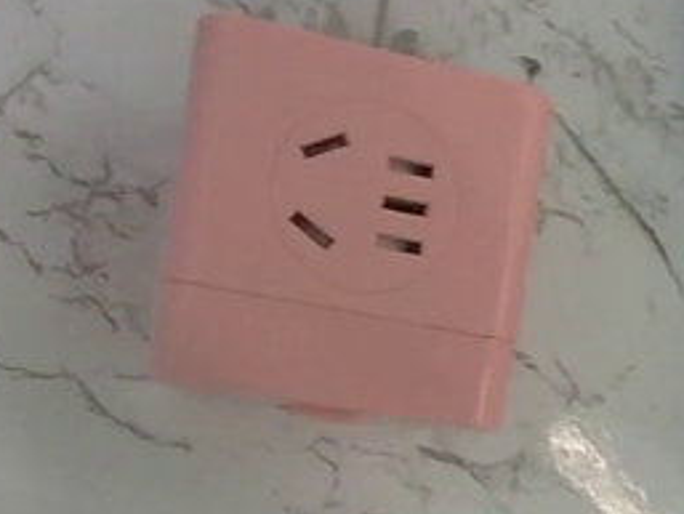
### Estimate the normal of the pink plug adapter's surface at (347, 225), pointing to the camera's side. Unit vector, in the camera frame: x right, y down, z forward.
[0.11, -0.14, -0.98]

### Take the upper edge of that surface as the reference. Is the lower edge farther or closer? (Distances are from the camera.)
Closer

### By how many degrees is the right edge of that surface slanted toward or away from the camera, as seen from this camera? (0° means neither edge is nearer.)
Away by 7°

